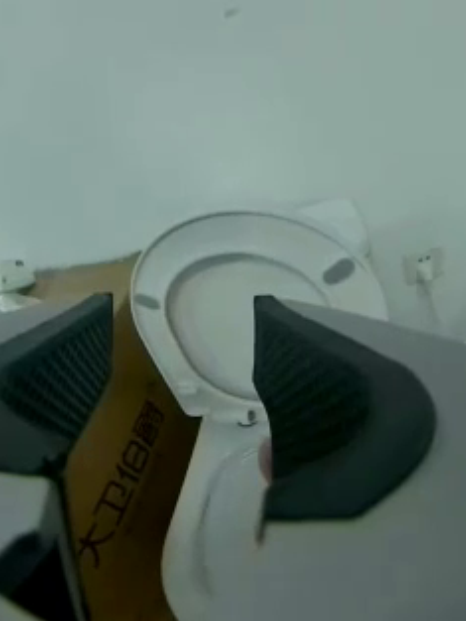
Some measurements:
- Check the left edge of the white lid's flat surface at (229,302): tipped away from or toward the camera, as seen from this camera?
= away from the camera
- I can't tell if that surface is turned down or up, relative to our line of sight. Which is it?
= down
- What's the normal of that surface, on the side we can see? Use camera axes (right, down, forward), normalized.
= x=-0.19, y=0.67, z=-0.71
